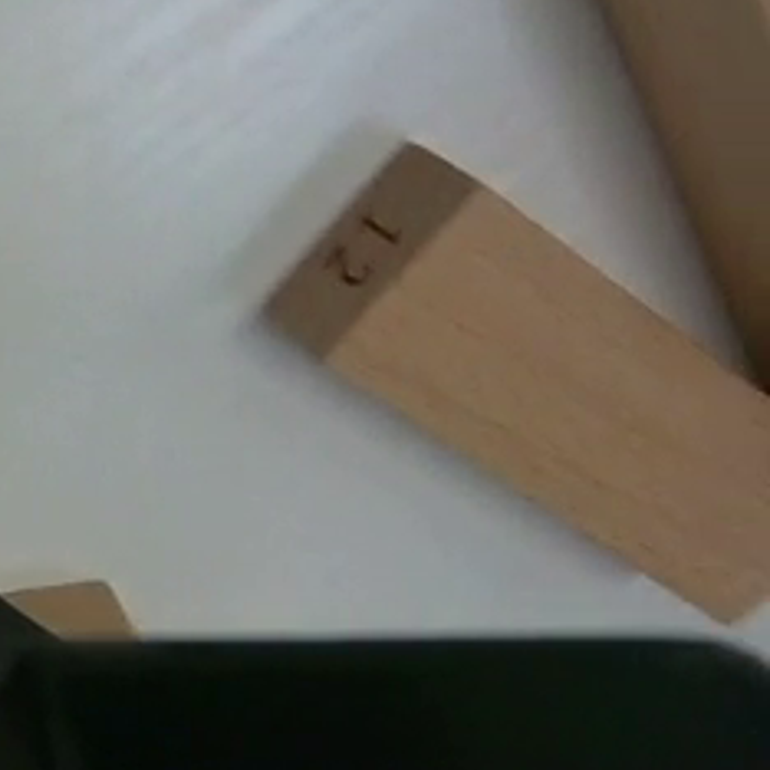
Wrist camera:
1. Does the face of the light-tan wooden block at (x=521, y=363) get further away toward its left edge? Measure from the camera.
No
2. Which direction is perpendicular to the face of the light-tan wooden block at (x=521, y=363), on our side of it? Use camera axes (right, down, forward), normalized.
(0.47, 0.50, -0.73)
